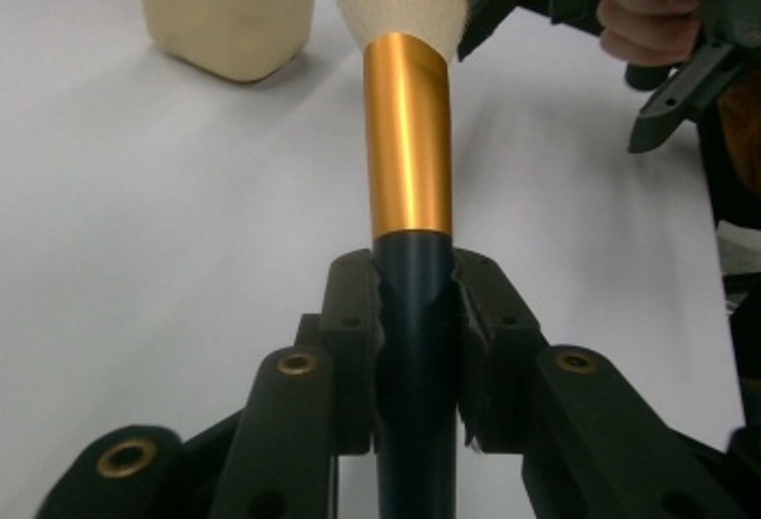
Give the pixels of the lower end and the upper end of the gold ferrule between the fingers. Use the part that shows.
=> (412, 236) and (403, 32)
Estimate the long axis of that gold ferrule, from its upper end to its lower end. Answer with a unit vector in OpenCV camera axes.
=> x=0.03, y=0.98, z=-0.20
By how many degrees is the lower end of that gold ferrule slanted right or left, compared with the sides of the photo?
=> right by 2 deg
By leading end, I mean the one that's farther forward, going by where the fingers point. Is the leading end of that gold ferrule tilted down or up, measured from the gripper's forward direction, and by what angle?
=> up by 61 deg
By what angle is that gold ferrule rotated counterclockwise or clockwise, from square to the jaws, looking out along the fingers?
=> counterclockwise by 1 deg
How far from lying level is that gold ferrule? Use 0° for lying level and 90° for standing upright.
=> 27 deg
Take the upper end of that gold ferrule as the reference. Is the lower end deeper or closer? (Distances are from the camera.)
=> closer
